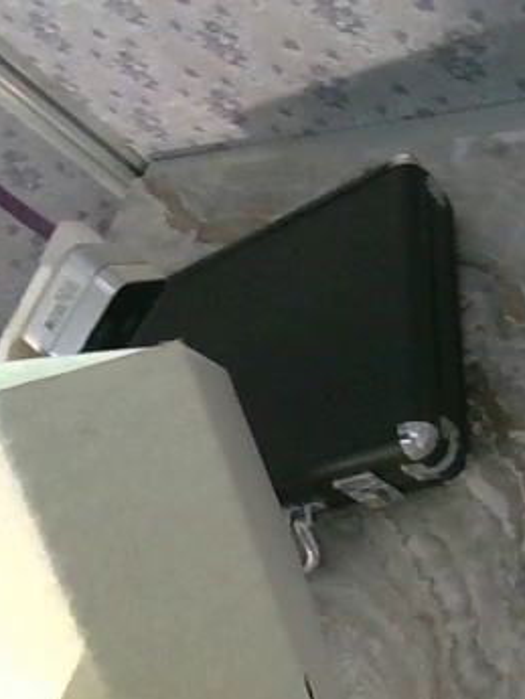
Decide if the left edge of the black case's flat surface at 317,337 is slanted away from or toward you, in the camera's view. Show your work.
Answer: Normal (right, down, forward): [-0.61, -0.44, -0.66]
Result: away from me
